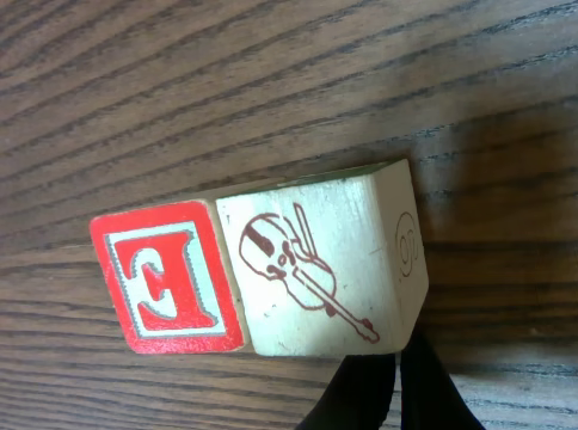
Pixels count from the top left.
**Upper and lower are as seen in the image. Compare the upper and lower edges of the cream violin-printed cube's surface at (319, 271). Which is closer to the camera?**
Upper.

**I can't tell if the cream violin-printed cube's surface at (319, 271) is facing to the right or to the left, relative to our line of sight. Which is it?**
Left.

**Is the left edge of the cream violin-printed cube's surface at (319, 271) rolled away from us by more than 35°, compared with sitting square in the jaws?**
Nope.

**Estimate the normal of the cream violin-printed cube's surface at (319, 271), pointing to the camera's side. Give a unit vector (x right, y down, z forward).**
(-0.46, 0.22, -0.86)

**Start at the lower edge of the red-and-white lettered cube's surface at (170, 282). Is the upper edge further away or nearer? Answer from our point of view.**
Nearer.

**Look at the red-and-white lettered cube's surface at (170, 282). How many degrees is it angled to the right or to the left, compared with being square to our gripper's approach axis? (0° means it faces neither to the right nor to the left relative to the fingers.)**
Left by 15°.

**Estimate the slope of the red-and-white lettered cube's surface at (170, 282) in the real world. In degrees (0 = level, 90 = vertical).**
1°.

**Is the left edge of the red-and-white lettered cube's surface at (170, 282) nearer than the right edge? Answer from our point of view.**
Nope.

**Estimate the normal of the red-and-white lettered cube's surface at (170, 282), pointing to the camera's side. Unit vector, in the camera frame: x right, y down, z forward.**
(-0.47, 0.21, -0.86)

